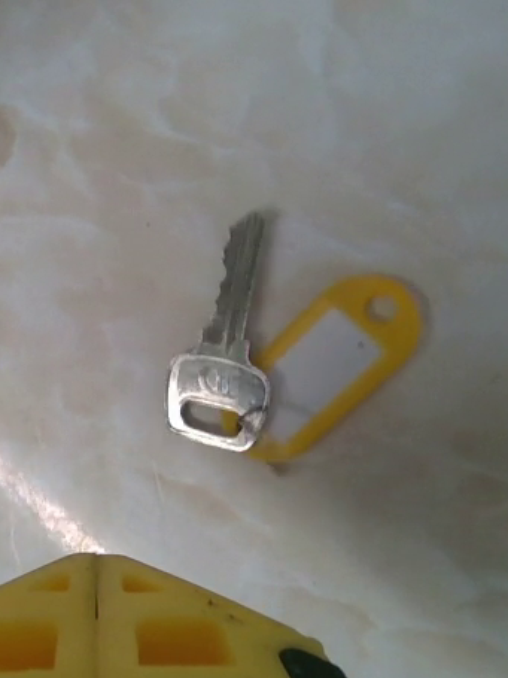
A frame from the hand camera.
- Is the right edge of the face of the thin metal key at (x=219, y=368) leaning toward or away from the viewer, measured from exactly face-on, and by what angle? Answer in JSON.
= {"direction": "toward", "degrees": 8}
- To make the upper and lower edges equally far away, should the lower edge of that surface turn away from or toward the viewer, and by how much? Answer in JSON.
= {"turn": "toward", "degrees": 3}
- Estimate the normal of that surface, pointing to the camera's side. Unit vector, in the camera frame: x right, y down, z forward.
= (-0.09, 0.00, -1.00)
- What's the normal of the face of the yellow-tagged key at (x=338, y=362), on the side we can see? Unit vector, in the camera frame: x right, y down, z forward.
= (-0.10, 0.01, -0.99)
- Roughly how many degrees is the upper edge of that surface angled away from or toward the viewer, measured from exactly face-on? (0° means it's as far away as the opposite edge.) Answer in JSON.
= {"direction": "toward", "degrees": 3}
